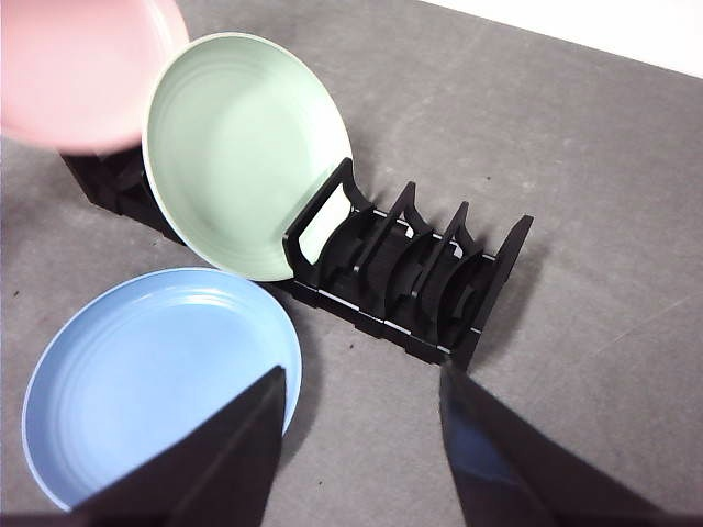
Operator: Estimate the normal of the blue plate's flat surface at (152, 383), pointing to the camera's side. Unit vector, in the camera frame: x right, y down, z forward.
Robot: (0.01, -0.55, -0.83)
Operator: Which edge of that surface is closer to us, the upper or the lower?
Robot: Lower.
